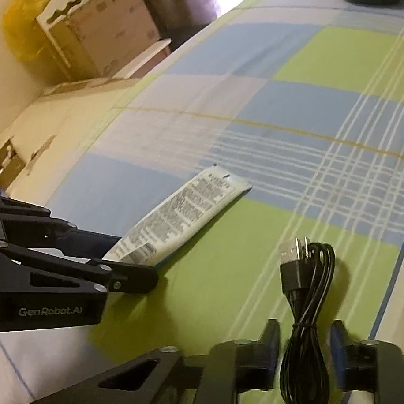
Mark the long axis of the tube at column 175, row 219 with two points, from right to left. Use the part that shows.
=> column 239, row 169 and column 114, row 271
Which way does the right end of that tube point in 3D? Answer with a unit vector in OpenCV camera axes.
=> (0.75, -0.58, 0.33)
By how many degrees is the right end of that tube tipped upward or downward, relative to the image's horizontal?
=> upward by 39 deg
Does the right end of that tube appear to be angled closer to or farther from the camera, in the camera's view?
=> farther from the camera
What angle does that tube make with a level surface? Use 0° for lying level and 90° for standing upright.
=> 10 deg
